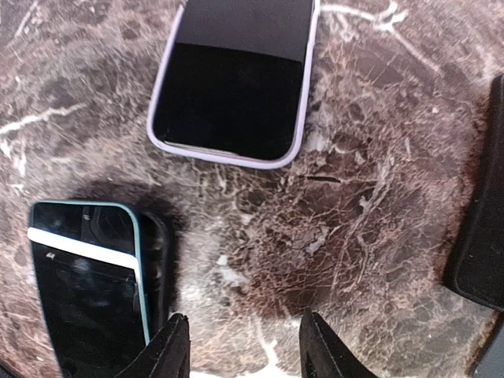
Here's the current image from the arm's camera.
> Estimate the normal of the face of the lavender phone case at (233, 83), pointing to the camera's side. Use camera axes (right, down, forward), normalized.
x=-0.06, y=-0.01, z=-1.00
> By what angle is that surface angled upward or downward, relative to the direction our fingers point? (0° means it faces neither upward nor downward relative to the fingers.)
upward by 26°
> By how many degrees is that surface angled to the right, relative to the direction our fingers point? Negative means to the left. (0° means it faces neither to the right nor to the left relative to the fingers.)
-5
